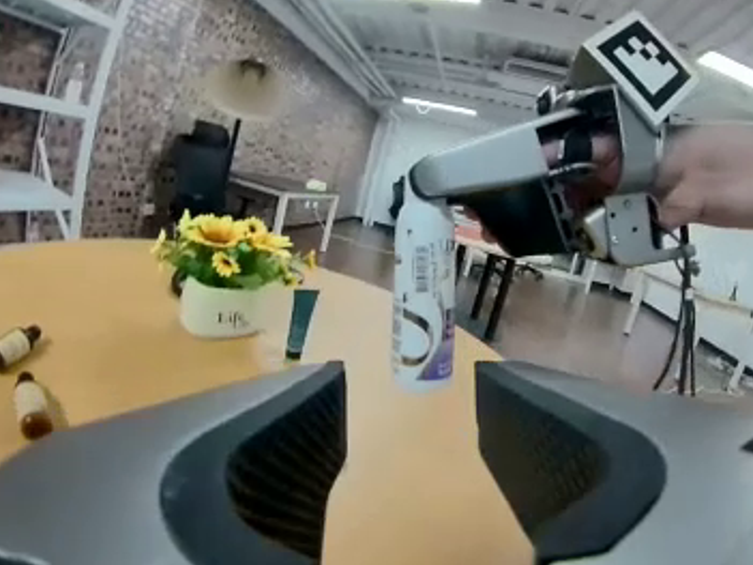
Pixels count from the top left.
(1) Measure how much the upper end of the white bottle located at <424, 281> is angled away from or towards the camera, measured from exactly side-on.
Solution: 7° towards
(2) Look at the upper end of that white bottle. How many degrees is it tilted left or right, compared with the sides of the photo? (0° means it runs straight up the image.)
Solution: 1° right
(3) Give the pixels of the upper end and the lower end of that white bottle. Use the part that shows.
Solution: <425, 177> and <422, 390>
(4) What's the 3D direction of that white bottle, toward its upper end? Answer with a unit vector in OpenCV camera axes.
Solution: [0.02, -0.99, -0.12]
